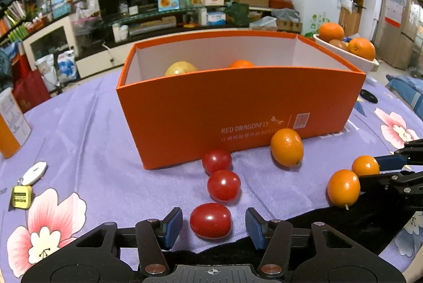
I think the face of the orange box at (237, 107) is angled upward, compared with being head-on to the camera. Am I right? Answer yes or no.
no
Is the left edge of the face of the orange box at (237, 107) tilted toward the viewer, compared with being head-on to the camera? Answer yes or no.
yes
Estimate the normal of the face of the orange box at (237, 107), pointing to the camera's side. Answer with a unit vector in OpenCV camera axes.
[0.24, 0.65, -0.72]
